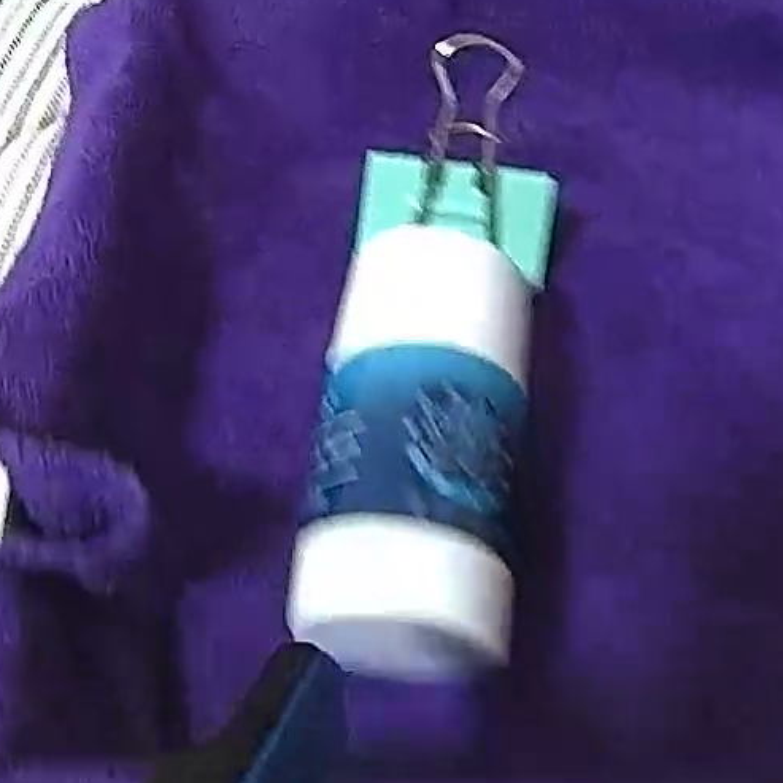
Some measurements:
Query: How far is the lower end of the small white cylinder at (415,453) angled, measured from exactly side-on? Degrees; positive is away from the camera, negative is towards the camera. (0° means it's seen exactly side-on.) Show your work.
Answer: Ends: lower (388,678); upper (450,228)
Axis, upper to lower (right, down, forward): (-0.14, 0.85, -0.50)
Result: -28
